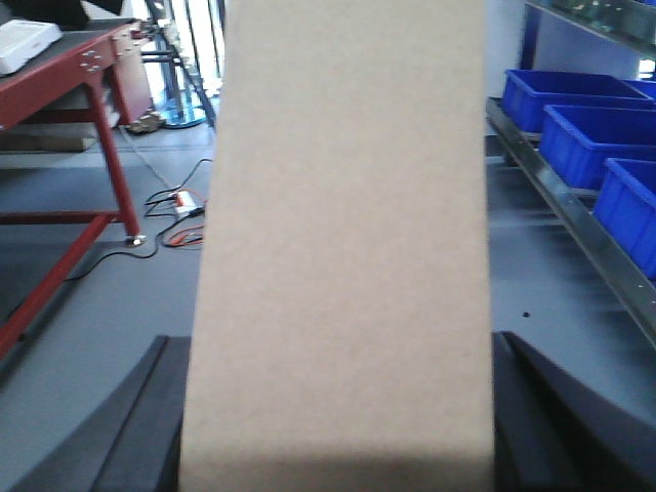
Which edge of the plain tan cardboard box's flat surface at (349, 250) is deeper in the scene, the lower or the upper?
the upper edge

